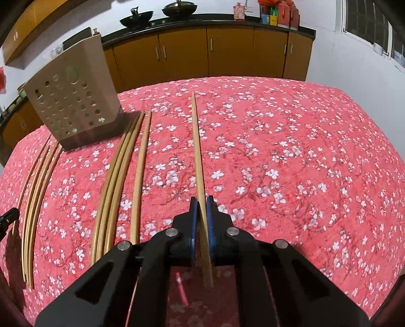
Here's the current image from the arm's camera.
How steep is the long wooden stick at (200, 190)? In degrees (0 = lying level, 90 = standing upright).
1°
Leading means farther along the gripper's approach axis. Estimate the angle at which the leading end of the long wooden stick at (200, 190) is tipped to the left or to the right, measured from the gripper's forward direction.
left by 5°
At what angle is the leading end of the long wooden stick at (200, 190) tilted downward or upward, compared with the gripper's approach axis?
up by 35°
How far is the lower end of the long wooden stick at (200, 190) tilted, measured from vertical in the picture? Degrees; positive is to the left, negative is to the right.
-5
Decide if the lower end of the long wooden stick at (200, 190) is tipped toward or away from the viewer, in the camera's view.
toward
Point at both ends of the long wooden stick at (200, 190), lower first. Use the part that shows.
(208, 287) and (193, 91)
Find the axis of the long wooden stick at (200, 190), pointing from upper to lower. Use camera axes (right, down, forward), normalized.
x=0.08, y=0.77, z=-0.63
